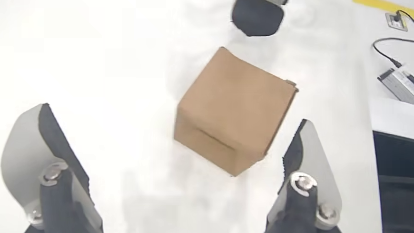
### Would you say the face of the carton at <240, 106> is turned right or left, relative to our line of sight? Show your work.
Normal (right, down, forward): [0.12, -0.41, -0.90]
Result: right

